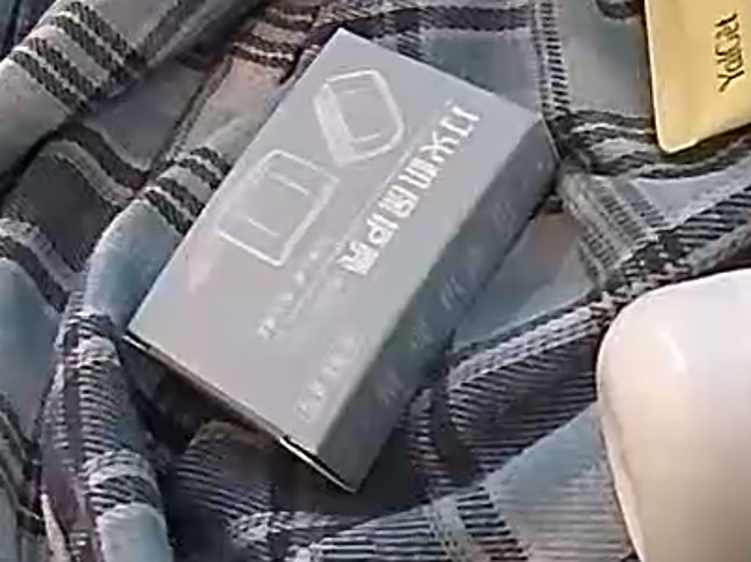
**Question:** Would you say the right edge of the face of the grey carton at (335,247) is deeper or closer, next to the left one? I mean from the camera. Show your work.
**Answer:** Normal (right, down, forward): [-0.32, -0.47, -0.82]
Result: Closer.

